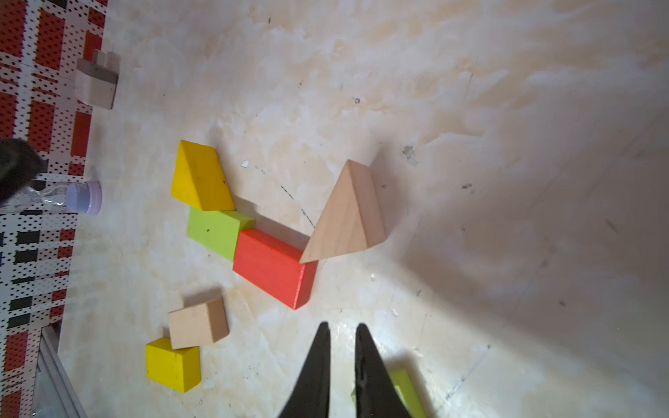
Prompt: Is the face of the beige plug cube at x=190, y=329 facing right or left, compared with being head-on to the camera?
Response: left

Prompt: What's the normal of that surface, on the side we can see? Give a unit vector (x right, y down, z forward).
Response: (-0.45, 0.02, -0.89)

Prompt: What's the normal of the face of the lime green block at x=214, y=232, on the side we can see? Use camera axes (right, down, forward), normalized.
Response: (-0.48, 0.01, -0.88)

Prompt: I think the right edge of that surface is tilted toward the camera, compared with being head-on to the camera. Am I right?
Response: yes

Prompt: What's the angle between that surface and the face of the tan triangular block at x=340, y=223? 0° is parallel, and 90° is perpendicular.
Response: 6 deg

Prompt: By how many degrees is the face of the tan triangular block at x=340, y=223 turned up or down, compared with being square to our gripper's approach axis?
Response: 23 deg up

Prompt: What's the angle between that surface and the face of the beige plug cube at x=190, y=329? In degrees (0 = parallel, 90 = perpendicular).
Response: 4 deg

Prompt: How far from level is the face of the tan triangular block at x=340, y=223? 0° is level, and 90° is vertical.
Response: 6 deg

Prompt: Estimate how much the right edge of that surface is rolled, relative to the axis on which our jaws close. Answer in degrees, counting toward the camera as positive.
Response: 22

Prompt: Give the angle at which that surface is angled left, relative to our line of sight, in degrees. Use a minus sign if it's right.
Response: 22

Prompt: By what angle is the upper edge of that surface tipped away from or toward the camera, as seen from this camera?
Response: 7 deg toward

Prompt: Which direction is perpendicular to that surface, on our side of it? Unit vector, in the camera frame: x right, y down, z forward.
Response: (-0.39, 0.06, -0.92)

